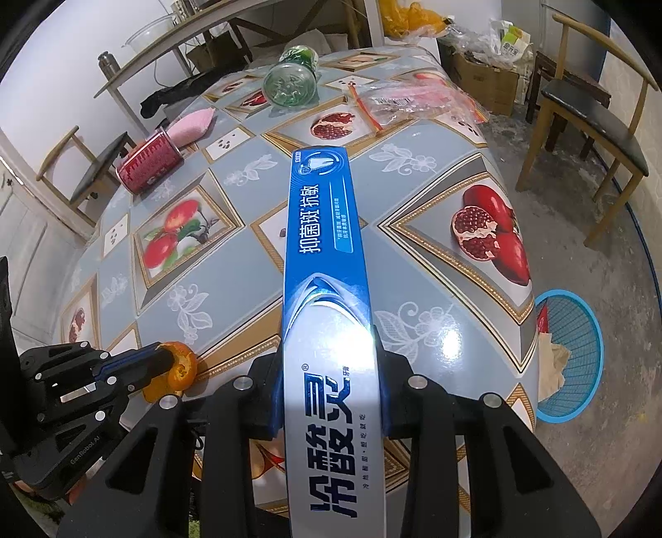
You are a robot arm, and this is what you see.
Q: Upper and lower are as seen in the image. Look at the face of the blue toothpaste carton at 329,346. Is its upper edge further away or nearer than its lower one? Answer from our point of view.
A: Further away
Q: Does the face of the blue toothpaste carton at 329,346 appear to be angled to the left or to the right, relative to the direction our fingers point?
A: To the left
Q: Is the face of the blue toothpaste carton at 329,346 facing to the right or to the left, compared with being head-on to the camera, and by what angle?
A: To the left by 7 degrees
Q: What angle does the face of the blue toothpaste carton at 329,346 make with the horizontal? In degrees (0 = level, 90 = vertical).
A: 7 degrees
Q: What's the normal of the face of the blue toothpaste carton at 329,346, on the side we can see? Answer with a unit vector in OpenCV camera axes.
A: [-0.10, -0.50, -0.86]
